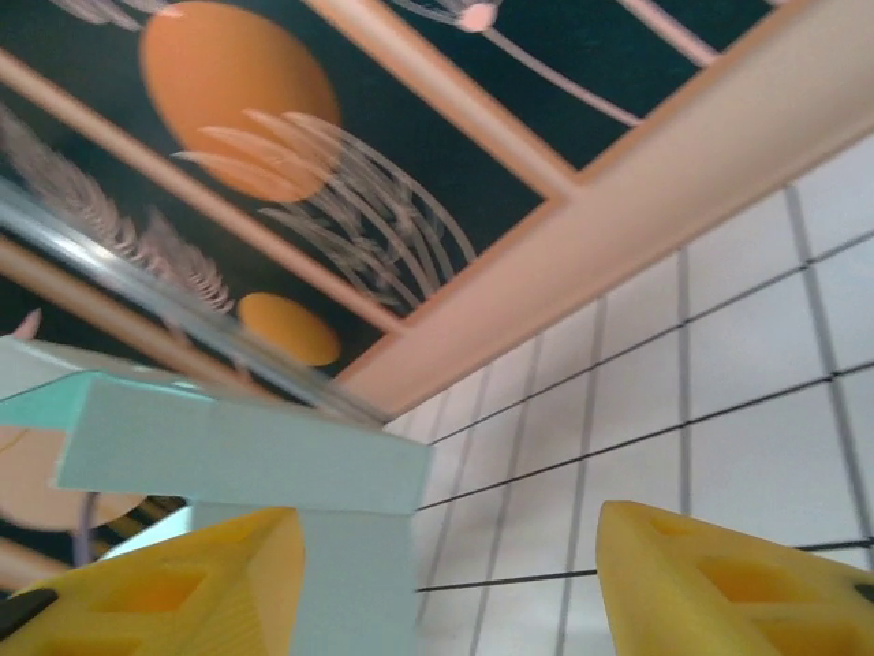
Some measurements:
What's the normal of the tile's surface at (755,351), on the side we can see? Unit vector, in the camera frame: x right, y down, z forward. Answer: [-0.80, -0.53, -0.29]
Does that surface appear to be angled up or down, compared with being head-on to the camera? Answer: Up.
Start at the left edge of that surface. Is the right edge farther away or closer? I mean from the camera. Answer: Closer.
